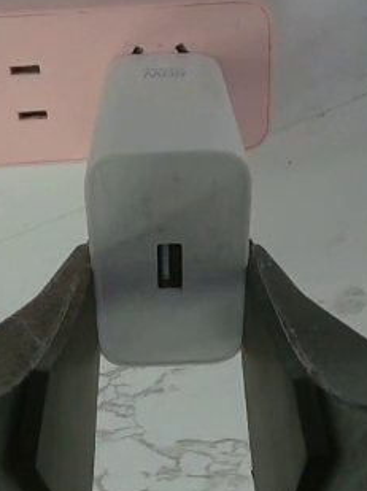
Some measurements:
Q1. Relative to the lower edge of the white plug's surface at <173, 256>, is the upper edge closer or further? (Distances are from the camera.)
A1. Closer

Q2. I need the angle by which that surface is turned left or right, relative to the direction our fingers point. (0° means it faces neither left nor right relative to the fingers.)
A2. Right by 1°

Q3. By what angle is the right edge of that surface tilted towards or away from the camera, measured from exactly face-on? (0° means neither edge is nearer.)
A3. Away by 1°

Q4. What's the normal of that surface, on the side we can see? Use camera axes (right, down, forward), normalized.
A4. (0.03, 0.53, -0.85)

